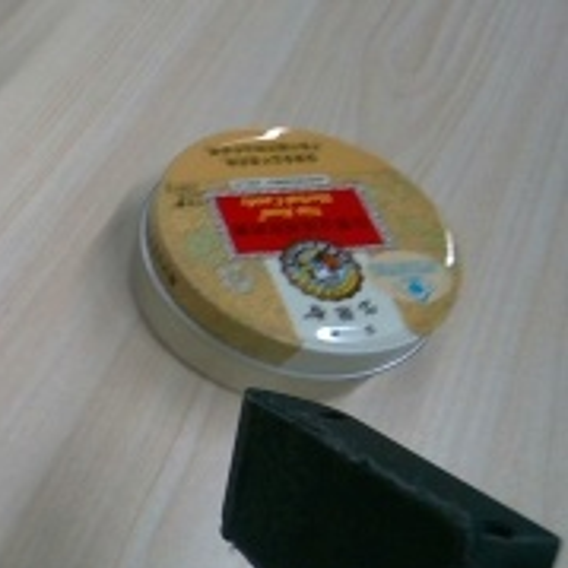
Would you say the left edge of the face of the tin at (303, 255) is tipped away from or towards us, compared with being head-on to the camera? towards us
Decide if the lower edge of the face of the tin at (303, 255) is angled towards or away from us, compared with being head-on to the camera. towards us
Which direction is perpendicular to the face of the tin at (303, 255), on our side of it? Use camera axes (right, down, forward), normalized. x=0.41, y=-0.59, z=-0.70
